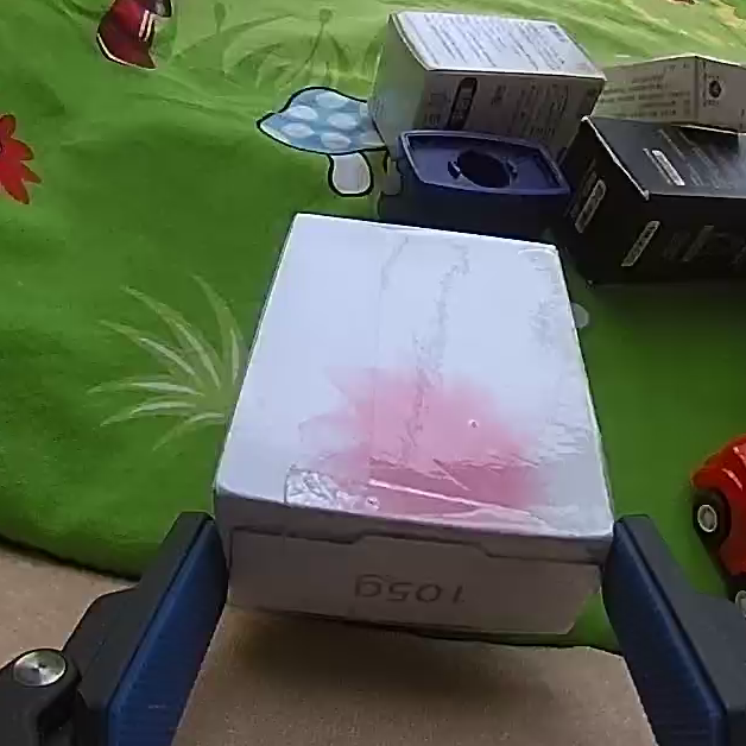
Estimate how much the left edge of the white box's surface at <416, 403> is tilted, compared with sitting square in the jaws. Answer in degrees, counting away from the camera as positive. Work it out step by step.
Normal (right, down, forward): [0.10, -0.71, -0.69]
Line between the fingertips: [1.00, 0.01, -0.04]
Result: -7
